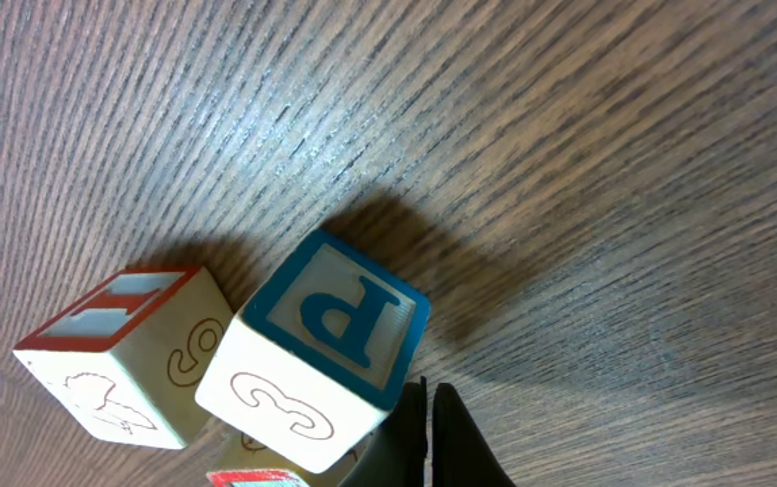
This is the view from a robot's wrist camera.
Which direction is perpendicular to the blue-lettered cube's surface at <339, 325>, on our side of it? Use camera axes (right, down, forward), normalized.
x=0.41, y=-0.54, z=-0.74
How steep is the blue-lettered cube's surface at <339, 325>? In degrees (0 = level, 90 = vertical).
81°
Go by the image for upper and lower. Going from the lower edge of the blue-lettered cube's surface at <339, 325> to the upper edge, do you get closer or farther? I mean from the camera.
farther
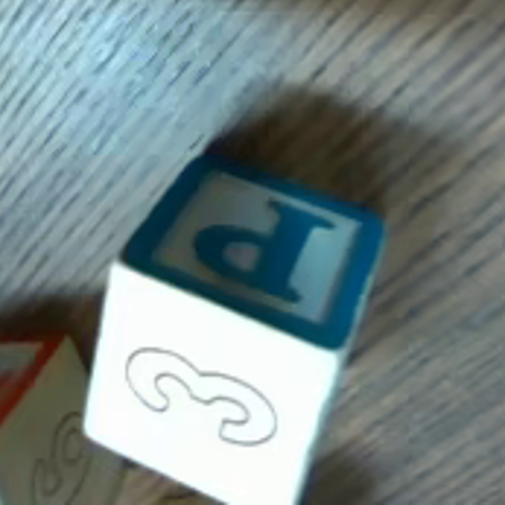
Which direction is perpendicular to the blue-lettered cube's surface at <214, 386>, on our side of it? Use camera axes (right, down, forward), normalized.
x=-0.31, y=0.54, z=-0.78
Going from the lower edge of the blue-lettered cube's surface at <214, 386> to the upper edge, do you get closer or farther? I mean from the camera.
closer
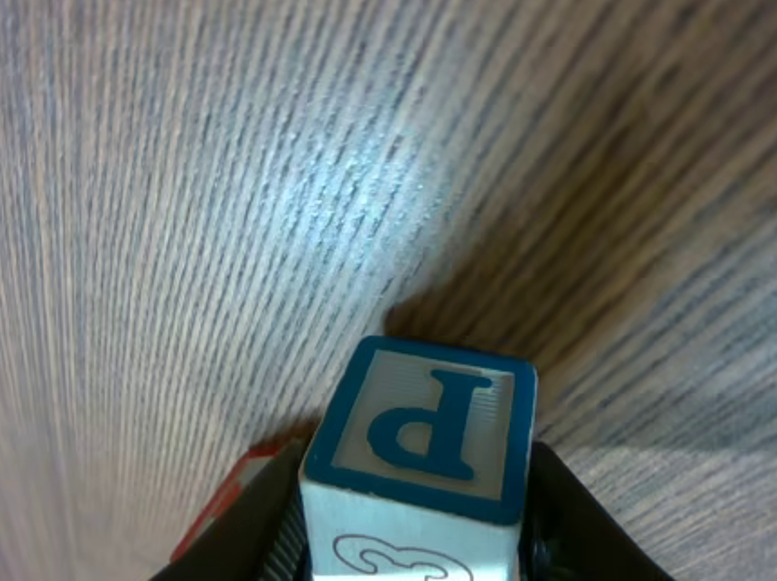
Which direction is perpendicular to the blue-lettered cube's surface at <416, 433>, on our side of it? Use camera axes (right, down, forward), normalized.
x=-0.08, y=-0.72, z=-0.69
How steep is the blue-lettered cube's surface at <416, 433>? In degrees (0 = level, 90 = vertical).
84°
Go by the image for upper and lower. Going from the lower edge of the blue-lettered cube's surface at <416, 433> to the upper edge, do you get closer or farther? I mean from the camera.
farther
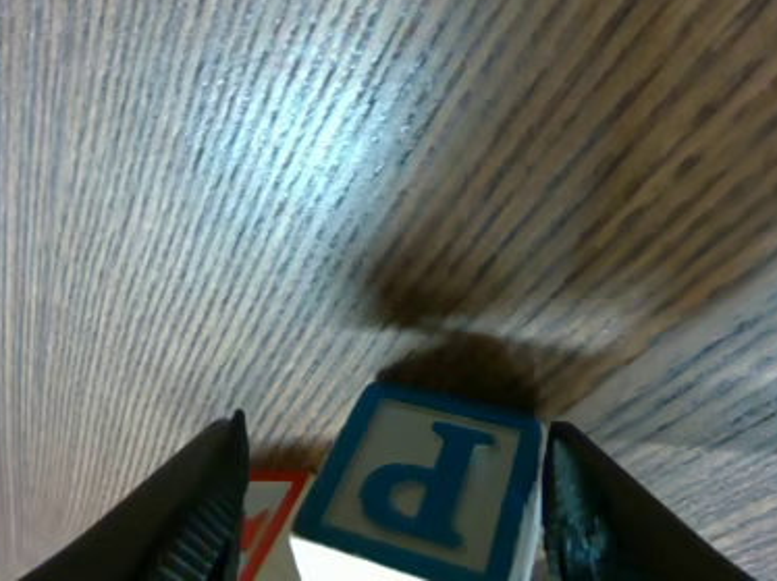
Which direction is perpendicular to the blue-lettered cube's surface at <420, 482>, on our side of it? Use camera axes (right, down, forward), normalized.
x=-0.15, y=-0.70, z=-0.70
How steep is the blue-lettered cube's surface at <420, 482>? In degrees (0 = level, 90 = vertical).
84°
